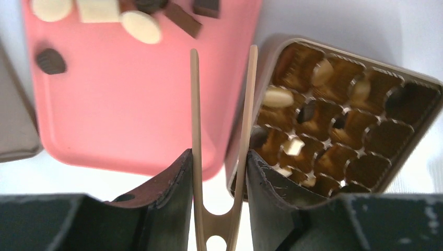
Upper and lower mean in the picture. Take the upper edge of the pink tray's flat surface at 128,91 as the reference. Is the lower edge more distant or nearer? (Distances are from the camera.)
more distant
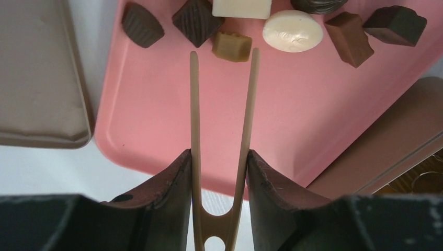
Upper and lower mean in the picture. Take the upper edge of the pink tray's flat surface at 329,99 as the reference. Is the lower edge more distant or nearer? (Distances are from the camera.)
more distant
